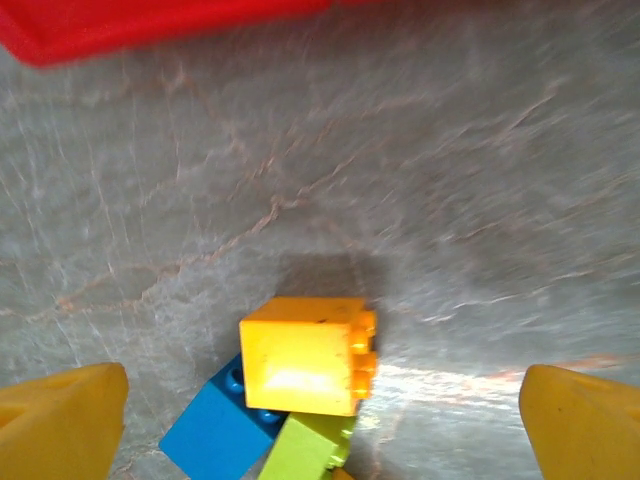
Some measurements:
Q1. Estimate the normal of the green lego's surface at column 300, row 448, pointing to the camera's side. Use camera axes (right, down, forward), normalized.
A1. (-0.30, 0.14, -0.94)

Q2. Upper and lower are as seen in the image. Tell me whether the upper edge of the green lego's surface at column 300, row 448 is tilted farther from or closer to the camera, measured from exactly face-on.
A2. closer

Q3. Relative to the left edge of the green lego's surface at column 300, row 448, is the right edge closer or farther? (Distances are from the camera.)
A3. closer

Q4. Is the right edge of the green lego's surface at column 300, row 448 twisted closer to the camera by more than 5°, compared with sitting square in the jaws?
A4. yes

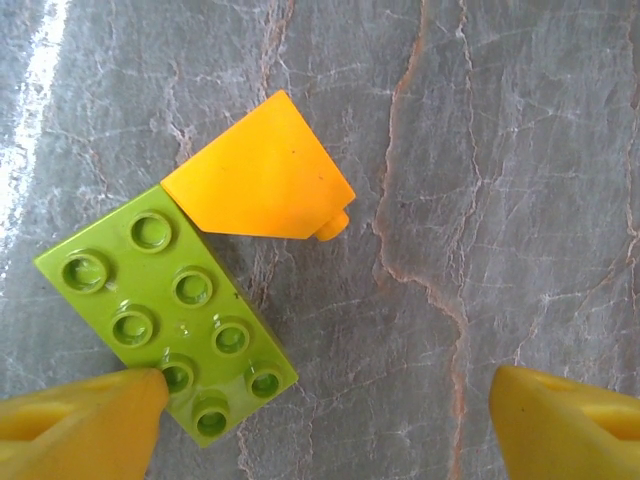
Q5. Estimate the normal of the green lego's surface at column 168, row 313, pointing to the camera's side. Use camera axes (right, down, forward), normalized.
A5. (0.29, 0.25, -0.92)

